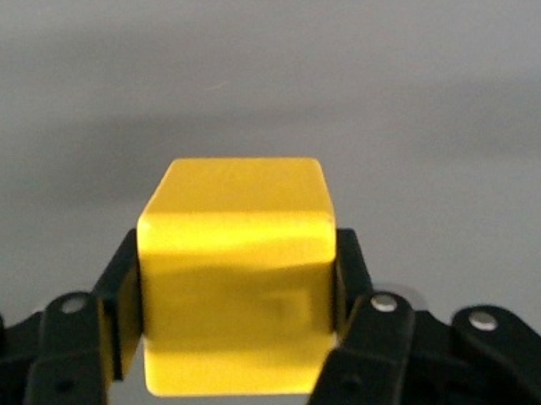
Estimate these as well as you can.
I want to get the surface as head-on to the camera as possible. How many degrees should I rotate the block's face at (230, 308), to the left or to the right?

turn it to the left by 1°

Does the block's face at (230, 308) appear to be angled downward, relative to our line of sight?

yes

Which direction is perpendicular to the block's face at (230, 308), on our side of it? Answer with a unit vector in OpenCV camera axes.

(0.08, 0.38, -0.92)

